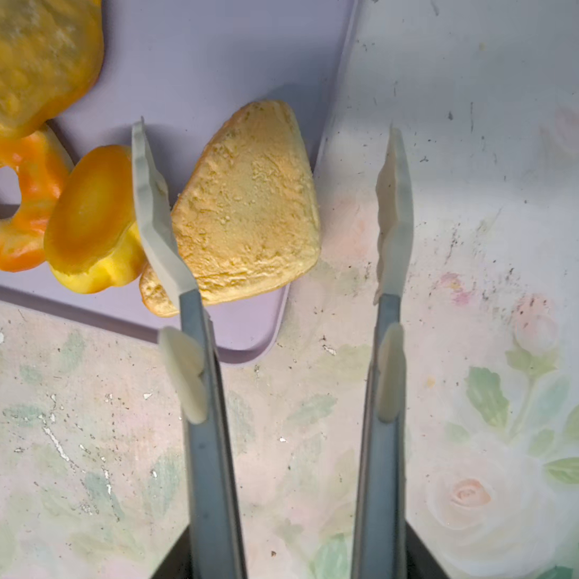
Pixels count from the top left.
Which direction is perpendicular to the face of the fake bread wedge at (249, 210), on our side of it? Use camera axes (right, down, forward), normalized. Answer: (0.19, -0.16, -0.97)
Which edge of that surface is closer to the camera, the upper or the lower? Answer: The lower edge.
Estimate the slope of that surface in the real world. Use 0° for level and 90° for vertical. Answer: 17°.
